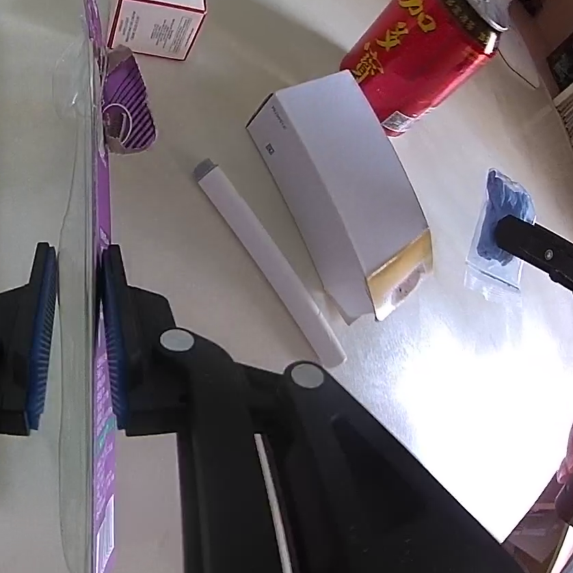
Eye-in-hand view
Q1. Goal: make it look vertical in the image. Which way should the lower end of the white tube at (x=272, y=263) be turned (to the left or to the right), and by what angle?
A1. Turn it left by 34°.

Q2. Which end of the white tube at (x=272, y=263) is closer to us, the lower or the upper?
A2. Upper.

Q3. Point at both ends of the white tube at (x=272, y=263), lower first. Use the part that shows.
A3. (x=337, y=366) and (x=199, y=162)

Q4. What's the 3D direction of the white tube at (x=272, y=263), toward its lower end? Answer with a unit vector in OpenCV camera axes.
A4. [0.56, 0.79, 0.24]

